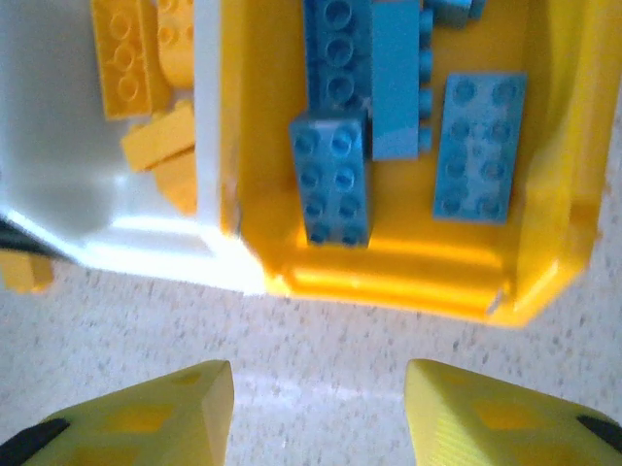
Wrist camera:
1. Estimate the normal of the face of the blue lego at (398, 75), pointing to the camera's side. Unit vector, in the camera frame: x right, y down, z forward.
[-0.29, 0.24, -0.93]
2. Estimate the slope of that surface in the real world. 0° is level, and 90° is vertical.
4 deg
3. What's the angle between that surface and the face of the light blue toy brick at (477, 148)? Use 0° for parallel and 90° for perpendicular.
6 deg
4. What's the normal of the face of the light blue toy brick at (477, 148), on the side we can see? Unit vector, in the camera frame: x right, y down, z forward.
[-0.36, 0.17, -0.92]
